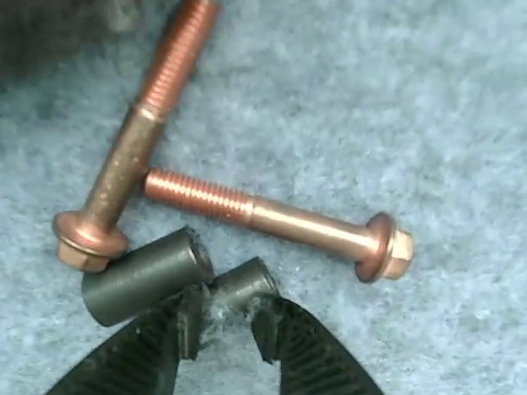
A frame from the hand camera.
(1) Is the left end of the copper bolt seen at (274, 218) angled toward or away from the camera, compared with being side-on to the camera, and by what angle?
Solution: 12° toward
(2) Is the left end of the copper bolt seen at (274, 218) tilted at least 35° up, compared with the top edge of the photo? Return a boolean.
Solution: false
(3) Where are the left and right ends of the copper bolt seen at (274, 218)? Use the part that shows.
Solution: (145, 180) and (412, 258)
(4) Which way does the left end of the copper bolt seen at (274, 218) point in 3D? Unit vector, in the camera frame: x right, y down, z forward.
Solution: (-0.95, -0.28, -0.16)
